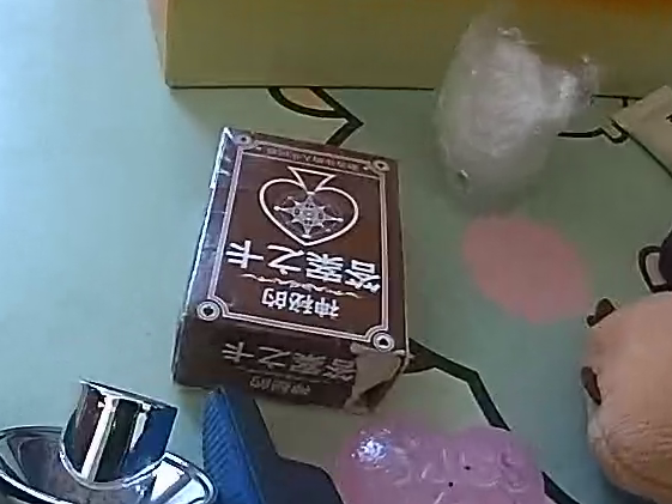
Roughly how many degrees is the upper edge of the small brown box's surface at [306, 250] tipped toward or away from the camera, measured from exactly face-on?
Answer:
Away from the camera by 44°.
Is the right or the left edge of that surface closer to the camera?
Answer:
The left edge.
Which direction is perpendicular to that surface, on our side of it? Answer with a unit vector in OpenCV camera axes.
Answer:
x=0.23, y=-0.68, z=-0.69
